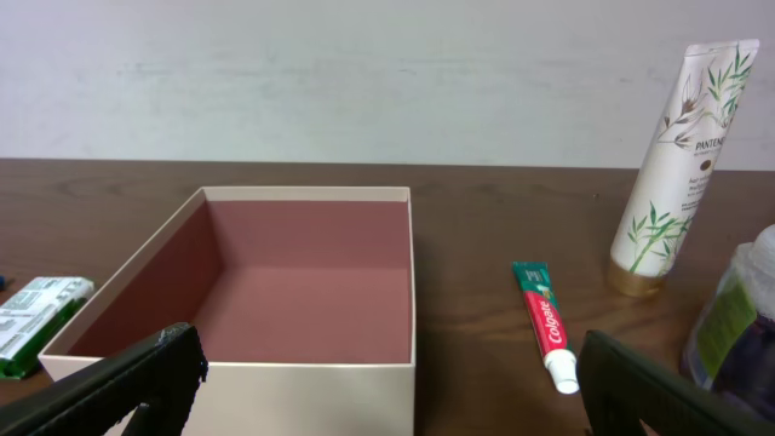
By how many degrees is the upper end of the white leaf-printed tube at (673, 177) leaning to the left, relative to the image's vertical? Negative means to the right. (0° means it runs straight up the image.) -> -23
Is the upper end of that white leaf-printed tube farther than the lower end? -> no
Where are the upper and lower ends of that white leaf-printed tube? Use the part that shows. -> (732, 39) and (625, 293)
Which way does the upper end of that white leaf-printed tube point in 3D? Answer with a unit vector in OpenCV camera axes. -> x=0.01, y=-0.86, z=-0.51
